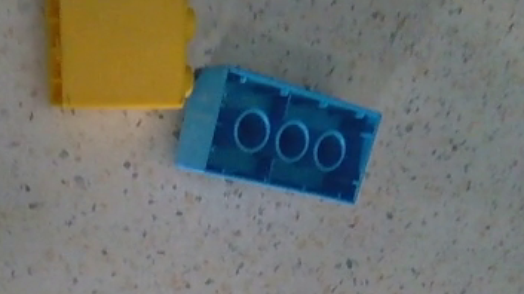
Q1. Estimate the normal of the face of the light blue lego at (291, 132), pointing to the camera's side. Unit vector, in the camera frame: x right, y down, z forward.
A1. x=0.57, y=-0.01, z=-0.82

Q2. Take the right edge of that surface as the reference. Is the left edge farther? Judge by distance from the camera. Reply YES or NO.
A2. NO

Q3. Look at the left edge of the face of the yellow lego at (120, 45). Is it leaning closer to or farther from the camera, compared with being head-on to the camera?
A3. closer to the camera

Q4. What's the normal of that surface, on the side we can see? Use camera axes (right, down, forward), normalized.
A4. x=0.56, y=0.08, z=-0.83

